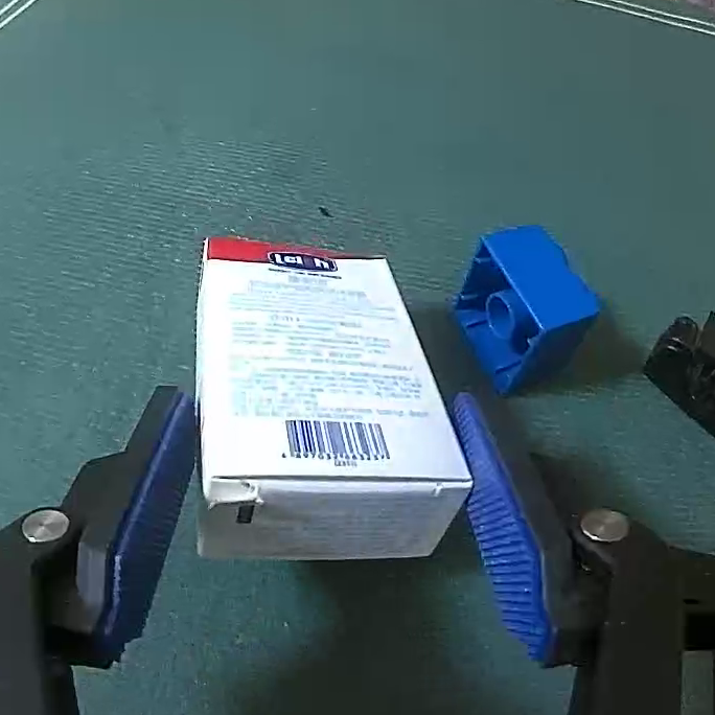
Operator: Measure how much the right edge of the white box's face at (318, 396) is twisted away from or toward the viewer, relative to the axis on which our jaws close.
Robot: away by 7 degrees
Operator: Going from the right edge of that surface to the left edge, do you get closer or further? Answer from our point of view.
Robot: closer
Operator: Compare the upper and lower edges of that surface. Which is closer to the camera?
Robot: lower
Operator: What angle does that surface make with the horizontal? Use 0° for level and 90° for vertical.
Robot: 12 degrees
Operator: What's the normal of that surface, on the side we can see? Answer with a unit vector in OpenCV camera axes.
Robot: (0.18, -0.72, -0.68)
